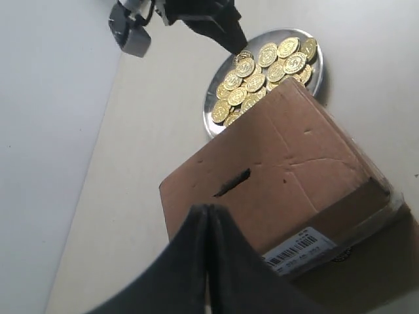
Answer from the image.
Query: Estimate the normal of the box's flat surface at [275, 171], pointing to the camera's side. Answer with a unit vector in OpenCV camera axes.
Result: [-0.63, -0.35, -0.69]
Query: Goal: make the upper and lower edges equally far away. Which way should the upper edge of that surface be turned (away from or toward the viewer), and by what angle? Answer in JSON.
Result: {"turn": "toward", "degrees": 21}
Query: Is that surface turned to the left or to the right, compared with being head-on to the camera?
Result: Left
